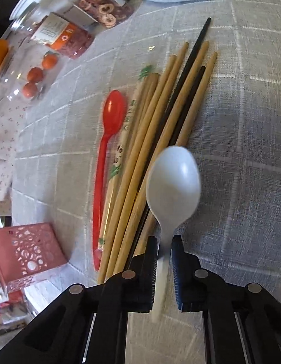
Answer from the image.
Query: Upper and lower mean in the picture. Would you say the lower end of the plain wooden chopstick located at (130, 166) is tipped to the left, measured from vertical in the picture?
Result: Yes.
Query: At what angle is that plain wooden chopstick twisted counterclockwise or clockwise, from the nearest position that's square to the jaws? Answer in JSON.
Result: {"direction": "CW", "degrees": 19}
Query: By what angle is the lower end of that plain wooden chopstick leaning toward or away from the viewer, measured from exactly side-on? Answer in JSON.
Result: {"direction": "away", "degrees": 4}
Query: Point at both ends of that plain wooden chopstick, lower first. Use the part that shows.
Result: (99, 284) and (174, 55)
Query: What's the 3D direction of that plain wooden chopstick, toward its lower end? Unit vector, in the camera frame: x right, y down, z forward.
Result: [-0.30, 0.95, 0.10]
